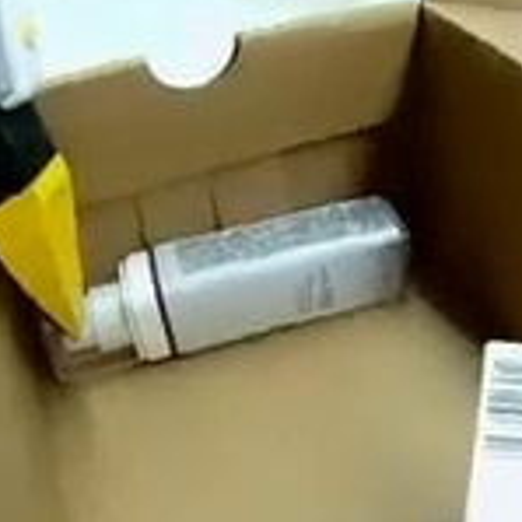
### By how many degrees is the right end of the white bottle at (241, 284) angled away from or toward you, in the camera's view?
3° away from me.

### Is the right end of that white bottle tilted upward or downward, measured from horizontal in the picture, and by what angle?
16° upward.

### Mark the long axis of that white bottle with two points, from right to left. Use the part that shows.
(408, 238) and (75, 334)

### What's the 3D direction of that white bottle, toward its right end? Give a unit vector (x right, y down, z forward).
x=0.96, y=-0.26, z=0.09

